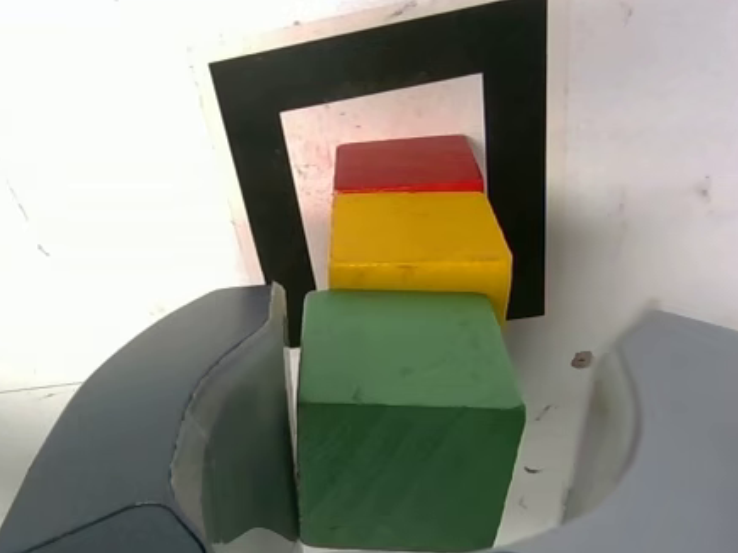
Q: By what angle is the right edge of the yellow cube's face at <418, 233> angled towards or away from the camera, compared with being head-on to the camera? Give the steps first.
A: Normal (right, down, forward): (-0.03, -0.86, -0.51)
Result: 0 degrees
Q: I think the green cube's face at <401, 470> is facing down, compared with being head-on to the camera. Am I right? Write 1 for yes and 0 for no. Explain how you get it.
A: Normal (right, down, forward): (-0.02, 0.39, -0.92)
Result: 1
